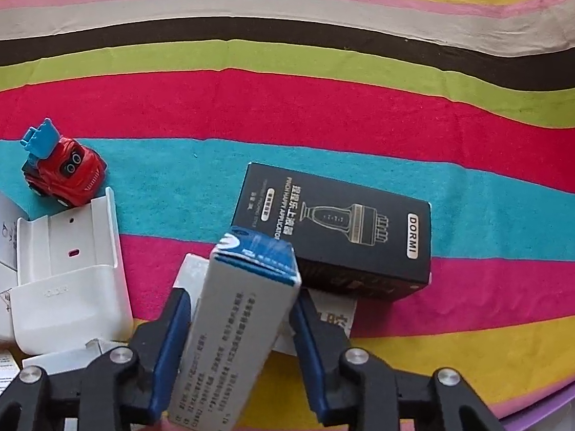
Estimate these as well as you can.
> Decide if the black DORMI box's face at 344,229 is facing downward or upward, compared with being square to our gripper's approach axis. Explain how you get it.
Normal (right, down, forward): [0.09, -0.40, -0.91]
Fingers: [-0.14, -0.26, 0.95]
Result: Upward
